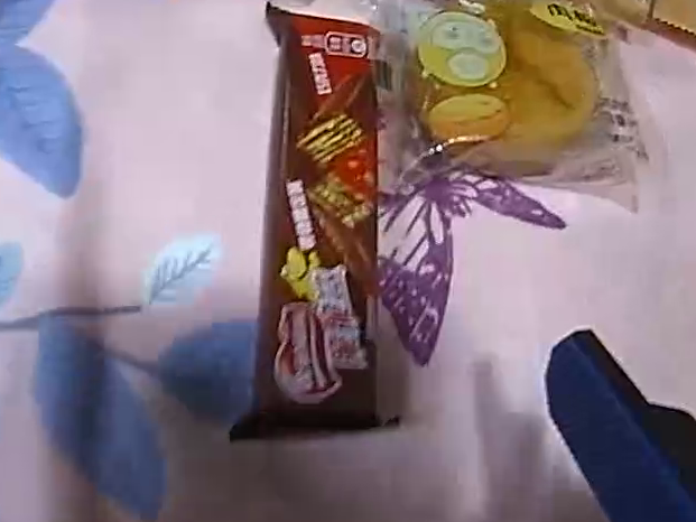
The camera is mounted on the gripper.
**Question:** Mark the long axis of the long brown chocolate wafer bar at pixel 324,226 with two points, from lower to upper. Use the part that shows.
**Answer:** 313,444 and 330,8

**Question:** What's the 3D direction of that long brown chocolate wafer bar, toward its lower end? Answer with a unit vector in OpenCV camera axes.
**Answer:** x=-0.02, y=0.93, z=-0.37

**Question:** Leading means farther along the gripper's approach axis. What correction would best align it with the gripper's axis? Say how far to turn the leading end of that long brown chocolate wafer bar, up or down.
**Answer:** turn it 43 degrees down

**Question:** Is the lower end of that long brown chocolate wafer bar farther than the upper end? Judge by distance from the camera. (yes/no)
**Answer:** no

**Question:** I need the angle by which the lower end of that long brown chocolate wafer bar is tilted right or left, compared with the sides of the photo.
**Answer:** 2 degrees left

